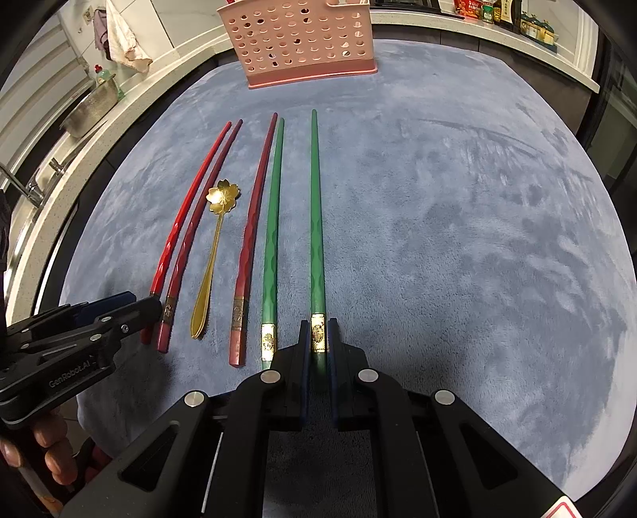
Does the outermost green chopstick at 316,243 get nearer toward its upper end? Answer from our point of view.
no
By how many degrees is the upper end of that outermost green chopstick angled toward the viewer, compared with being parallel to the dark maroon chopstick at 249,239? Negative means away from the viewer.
0
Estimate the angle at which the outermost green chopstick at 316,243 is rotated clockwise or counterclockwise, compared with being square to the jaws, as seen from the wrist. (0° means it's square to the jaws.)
2 deg CCW
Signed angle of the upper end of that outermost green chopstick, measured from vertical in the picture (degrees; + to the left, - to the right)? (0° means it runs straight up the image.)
1
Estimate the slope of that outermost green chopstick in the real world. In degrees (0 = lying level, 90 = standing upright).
1 deg
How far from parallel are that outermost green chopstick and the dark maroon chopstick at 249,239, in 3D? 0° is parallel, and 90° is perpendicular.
1 deg
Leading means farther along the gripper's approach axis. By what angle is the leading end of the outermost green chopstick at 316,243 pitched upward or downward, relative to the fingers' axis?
49 deg up
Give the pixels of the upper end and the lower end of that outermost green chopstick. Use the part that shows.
314,109 and 319,378
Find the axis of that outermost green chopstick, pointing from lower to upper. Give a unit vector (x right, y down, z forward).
x=-0.02, y=-0.88, z=0.47
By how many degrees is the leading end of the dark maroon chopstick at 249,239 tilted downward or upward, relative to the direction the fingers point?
49 deg up
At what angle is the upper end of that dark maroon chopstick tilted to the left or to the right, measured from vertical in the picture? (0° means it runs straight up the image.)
9 deg right
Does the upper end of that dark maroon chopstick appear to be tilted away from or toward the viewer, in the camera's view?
away
